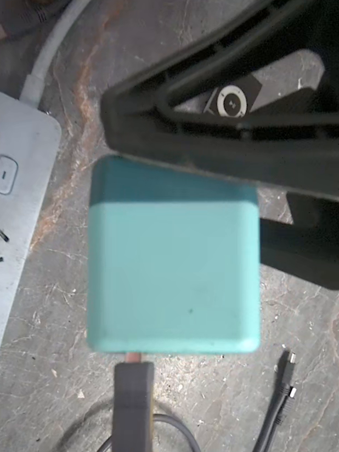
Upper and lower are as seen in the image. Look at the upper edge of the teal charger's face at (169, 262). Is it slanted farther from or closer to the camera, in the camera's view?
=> Farther.
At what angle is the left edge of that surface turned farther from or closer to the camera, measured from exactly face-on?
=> Closer by 1°.
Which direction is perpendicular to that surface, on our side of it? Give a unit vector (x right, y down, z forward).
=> (0.02, -0.27, -0.96)
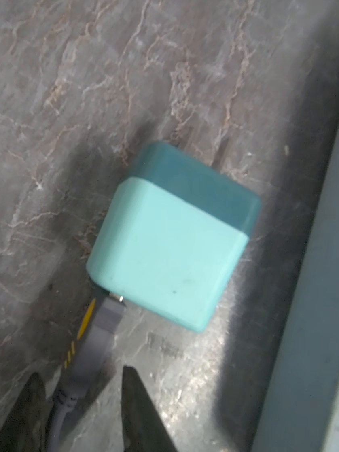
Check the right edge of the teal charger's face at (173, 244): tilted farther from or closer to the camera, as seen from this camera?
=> Farther.
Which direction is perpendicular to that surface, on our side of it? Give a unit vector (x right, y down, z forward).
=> (0.35, -0.01, -0.94)
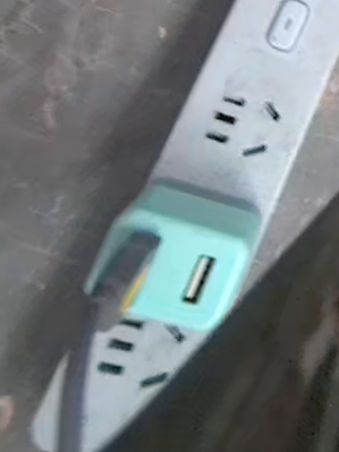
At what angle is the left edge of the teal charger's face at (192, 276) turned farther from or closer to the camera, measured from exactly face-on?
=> Farther by 4°.
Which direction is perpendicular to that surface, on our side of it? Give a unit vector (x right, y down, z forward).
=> (-0.10, 0.27, -0.96)
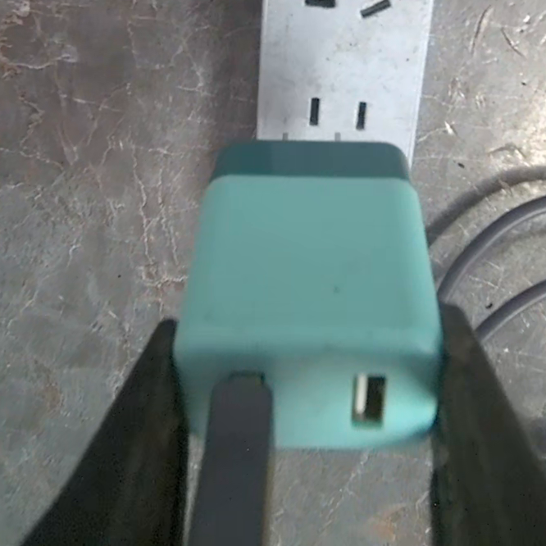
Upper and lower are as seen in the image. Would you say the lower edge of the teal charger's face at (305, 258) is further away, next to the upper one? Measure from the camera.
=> Nope.
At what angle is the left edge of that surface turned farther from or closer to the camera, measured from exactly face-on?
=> Farther by 1°.
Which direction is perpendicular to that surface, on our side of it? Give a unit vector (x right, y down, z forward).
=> (-0.05, -0.64, -0.76)
